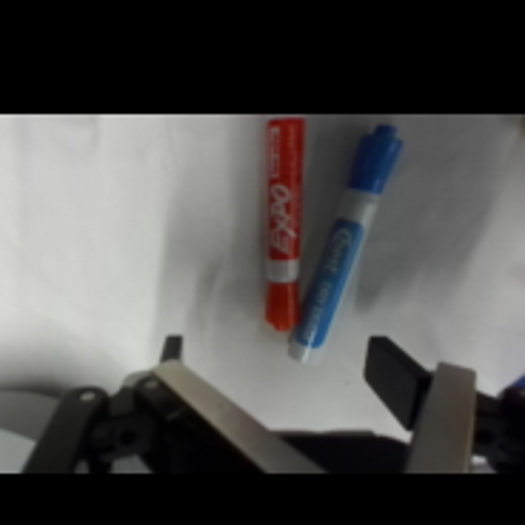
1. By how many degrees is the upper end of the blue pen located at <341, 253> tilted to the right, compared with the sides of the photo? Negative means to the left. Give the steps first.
Ends: upper <388, 126>; lower <302, 362>
Result: 20
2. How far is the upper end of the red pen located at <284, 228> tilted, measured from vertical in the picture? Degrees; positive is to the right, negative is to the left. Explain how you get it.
Ends: upper <287, 113>; lower <281, 329>
Result: 1
